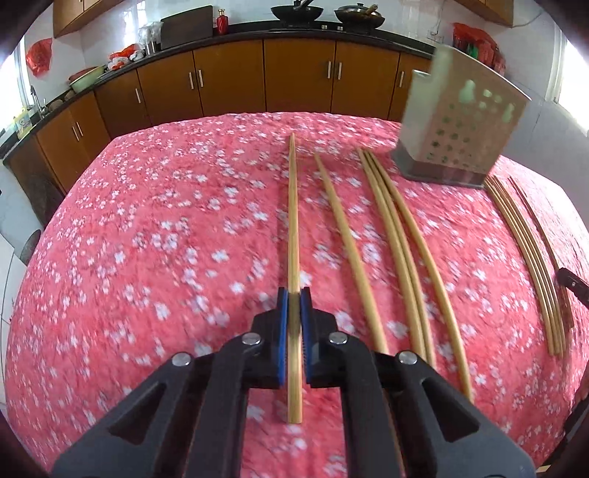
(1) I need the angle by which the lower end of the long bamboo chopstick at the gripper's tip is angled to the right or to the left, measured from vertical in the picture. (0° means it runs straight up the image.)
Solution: right by 1 degree
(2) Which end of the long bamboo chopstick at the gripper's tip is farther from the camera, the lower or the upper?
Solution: upper
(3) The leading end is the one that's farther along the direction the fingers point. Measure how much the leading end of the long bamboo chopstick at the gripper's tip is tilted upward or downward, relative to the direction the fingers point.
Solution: up by 37 degrees
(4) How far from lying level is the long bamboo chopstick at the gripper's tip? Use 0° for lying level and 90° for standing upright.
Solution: 1 degree
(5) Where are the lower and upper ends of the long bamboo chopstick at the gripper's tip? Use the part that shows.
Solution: (295, 423) and (292, 133)
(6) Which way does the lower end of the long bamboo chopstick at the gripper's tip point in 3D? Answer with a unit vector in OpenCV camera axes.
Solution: x=0.01, y=0.79, z=-0.61
